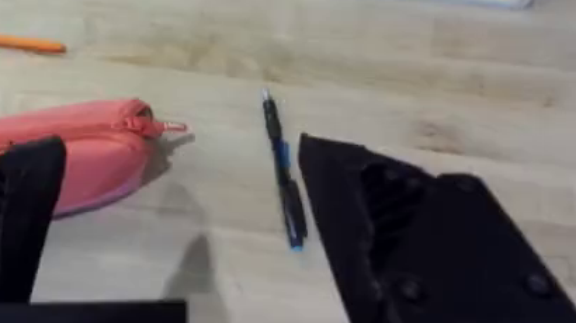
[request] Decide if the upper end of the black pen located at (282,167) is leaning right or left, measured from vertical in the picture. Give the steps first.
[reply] Ends: upper (264,89); lower (301,250)
Result: left
